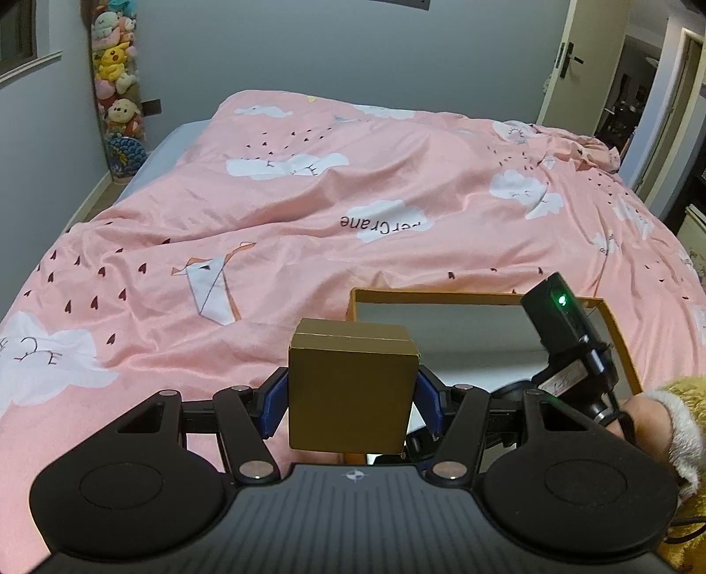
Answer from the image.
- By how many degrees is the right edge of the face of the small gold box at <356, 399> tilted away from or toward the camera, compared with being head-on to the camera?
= Away from the camera by 1 degree.
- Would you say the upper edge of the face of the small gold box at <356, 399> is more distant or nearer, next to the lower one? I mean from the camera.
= Nearer.
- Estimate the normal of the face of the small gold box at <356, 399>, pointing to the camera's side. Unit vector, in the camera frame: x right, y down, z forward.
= x=0.00, y=0.24, z=-0.97
